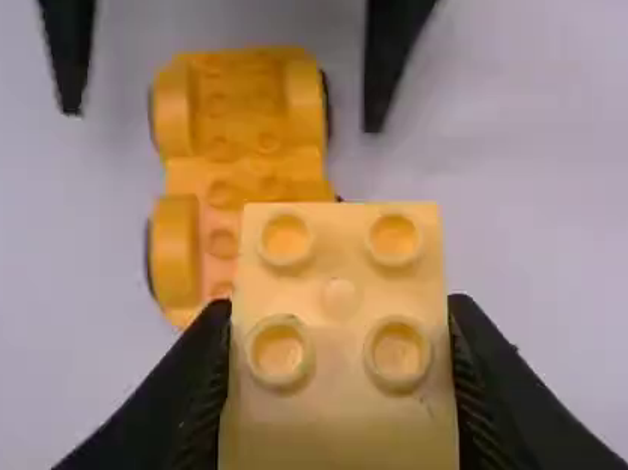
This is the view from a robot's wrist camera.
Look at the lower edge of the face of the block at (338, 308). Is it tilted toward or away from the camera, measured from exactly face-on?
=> toward the camera
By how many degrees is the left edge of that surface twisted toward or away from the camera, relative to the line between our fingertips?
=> 2 deg toward the camera
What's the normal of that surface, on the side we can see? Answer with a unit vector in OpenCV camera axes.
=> (-0.03, -0.34, -0.94)
